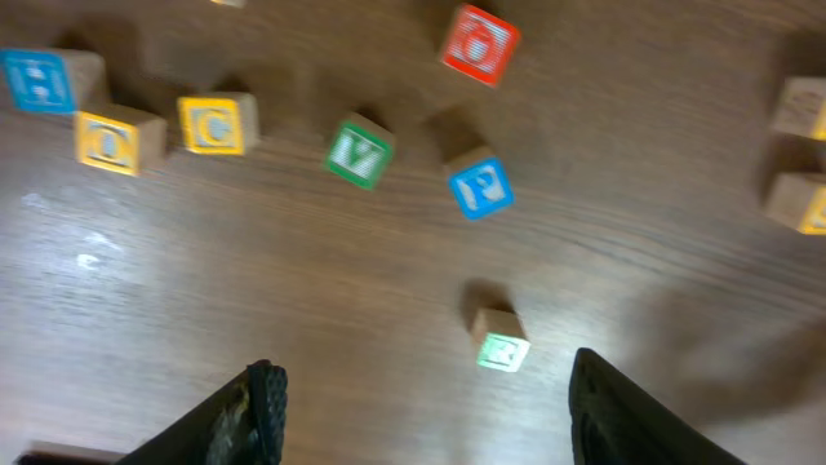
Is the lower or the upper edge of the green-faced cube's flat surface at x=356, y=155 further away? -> lower
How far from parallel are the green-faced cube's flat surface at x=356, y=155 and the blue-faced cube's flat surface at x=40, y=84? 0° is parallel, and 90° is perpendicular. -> 2°
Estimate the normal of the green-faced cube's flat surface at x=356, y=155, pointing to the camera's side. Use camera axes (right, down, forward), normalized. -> x=0.00, y=0.41, z=-0.91
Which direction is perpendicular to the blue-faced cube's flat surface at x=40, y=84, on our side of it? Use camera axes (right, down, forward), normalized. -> x=0.04, y=0.42, z=-0.91
